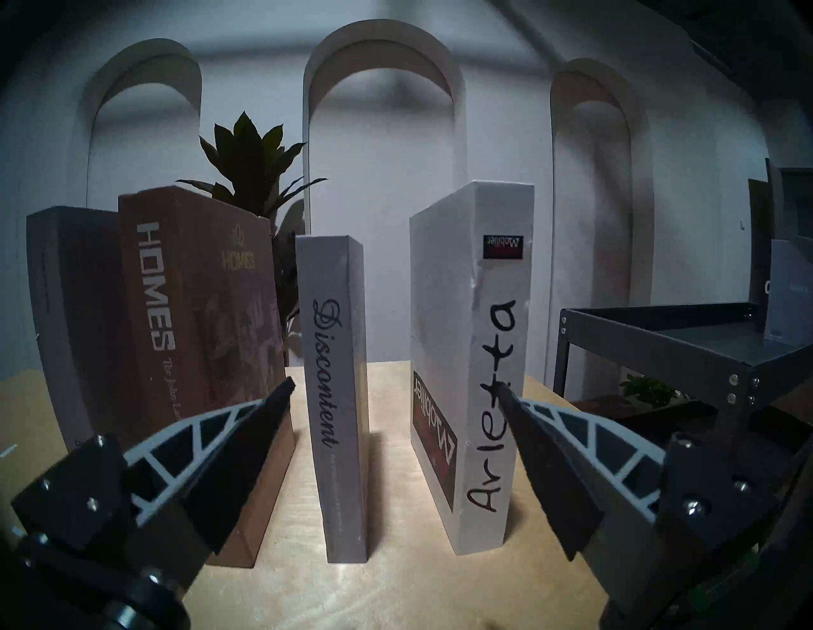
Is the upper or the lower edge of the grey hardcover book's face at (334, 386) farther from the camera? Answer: lower
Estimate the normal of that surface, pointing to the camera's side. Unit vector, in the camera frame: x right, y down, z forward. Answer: (0.08, 0.18, -0.98)
